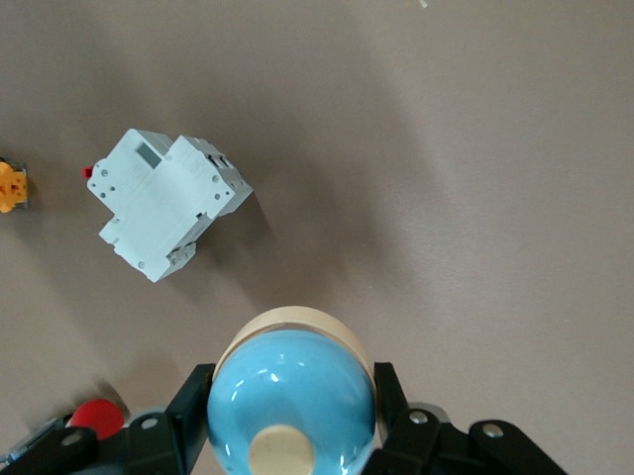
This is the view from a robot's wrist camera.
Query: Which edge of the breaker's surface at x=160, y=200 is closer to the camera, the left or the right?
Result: Right.
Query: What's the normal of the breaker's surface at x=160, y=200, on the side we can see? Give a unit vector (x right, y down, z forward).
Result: [-0.11, 0.16, -0.98]
